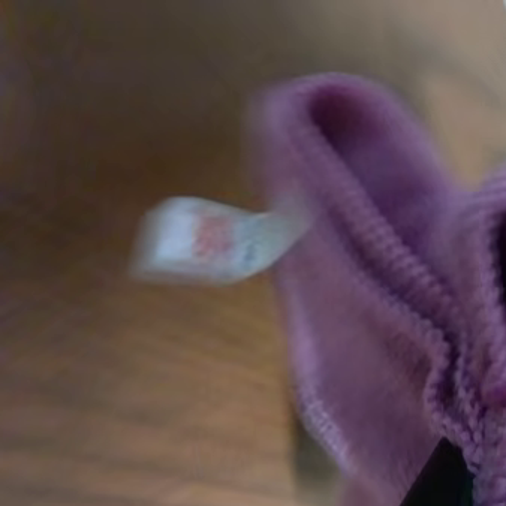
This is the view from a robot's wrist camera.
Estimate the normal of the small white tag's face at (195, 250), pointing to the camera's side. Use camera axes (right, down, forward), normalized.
(0.53, 0.11, -0.84)
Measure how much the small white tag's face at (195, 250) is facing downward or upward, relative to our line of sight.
downward by 7°
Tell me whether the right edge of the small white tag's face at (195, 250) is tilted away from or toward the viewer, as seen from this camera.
away from the viewer
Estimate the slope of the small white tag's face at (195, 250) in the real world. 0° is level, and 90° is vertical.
2°
